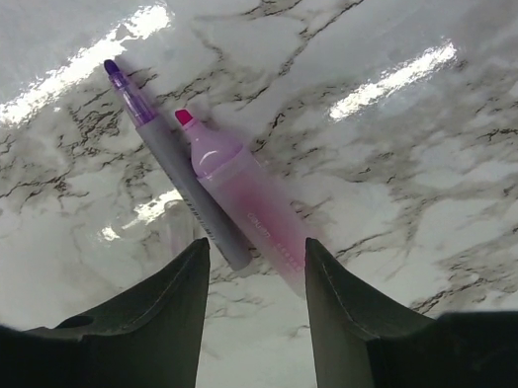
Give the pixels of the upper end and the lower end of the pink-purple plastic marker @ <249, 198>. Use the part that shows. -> <182, 108> and <315, 288>
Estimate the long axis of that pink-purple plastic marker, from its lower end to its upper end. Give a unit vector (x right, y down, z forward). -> (-0.55, -0.76, -0.35)
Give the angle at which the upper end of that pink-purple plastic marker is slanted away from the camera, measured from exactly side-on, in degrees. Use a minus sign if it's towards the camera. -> -22
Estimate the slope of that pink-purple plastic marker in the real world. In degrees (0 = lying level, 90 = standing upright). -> 0°
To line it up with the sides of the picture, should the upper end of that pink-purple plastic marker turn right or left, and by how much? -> turn it right by 37°
